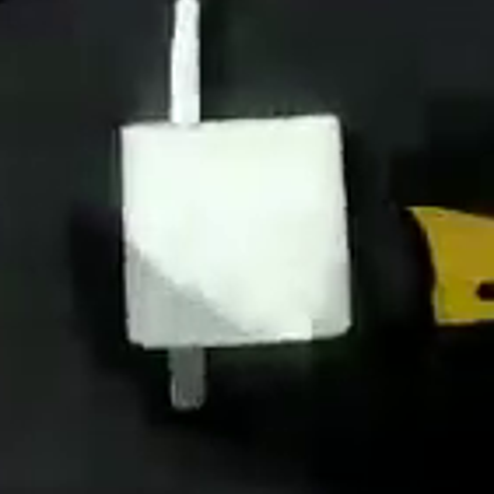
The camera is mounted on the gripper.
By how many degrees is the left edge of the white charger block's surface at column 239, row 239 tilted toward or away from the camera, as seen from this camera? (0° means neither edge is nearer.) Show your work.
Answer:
Normal (right, down, forward): [0.09, 0.10, -0.99]
Result: 4 deg toward the camera
